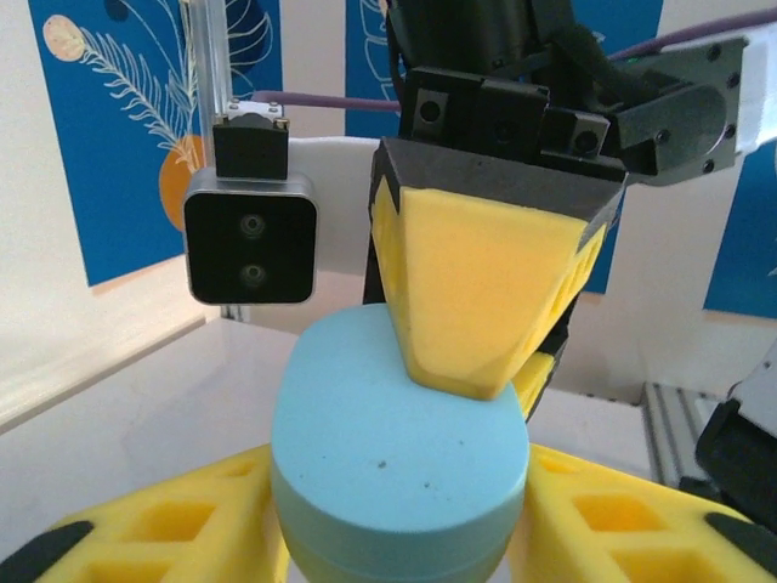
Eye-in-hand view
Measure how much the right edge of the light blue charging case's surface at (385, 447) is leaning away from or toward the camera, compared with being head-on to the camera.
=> 3° away
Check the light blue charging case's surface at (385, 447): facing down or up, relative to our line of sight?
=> up
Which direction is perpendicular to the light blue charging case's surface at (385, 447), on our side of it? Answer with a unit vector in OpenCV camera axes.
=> (0.06, -0.77, -0.64)
